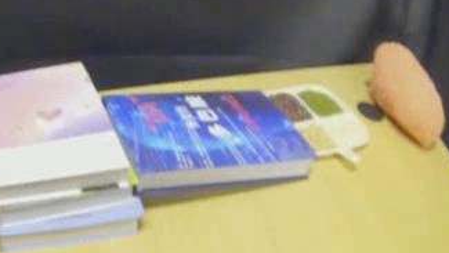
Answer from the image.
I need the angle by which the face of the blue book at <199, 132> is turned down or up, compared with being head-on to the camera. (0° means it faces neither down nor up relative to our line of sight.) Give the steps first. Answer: Normal (right, down, forward): (0.22, -0.83, -0.51)
Result: 57 degrees up
